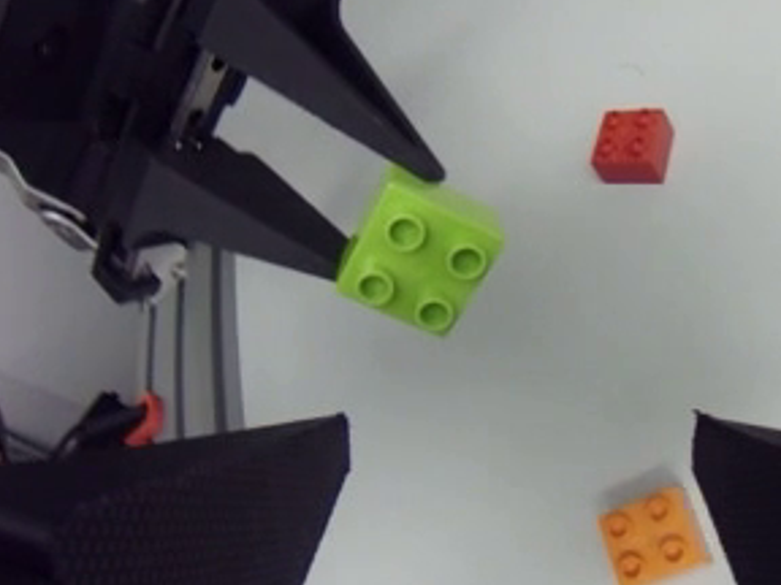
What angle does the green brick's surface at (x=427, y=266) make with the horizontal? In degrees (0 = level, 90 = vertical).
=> 65°.
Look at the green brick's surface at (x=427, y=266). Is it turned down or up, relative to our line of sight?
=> Down.
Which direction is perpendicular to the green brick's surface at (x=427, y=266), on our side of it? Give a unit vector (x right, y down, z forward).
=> [-0.06, 0.48, -0.88]
